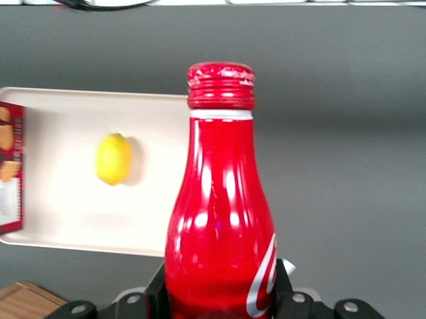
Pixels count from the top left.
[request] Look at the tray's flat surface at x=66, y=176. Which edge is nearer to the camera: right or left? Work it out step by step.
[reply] Normal (right, down, forward): x=-0.12, y=-0.02, z=-0.99
Result: The right edge.
